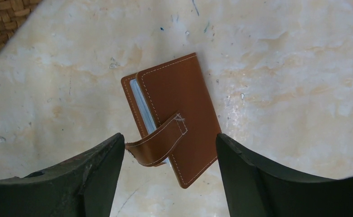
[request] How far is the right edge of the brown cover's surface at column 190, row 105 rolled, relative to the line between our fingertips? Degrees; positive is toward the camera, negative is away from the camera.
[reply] -41
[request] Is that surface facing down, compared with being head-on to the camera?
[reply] no
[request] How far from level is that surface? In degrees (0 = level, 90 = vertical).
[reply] 51°
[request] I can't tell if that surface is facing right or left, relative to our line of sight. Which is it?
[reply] right
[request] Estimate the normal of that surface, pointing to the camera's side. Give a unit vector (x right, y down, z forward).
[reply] (0.67, -0.14, -0.73)
